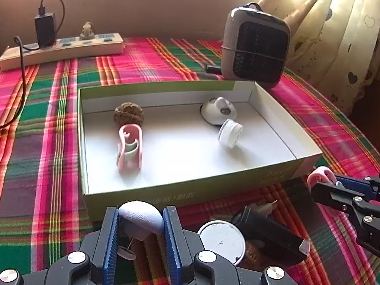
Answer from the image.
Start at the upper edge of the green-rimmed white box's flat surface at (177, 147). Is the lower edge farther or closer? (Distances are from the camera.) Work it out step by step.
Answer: Normal (right, down, forward): x=0.20, y=-0.74, z=-0.65
Result: closer
